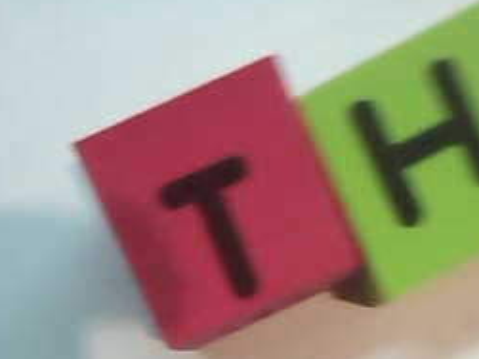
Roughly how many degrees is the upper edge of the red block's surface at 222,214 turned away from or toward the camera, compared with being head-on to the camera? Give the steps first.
Normal (right, down, forward): x=-0.08, y=-0.17, z=-0.98
Result: Away from the camera by 7 deg.
